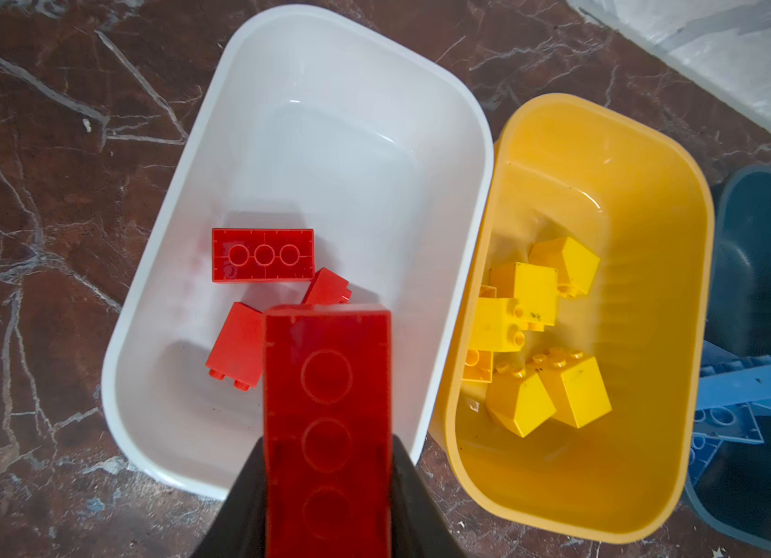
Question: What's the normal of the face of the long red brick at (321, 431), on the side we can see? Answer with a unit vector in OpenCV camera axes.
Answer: x=0.19, y=0.00, z=-0.98

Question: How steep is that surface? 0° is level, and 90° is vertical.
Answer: 11°

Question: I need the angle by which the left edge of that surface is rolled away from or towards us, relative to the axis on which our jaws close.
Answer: 0°

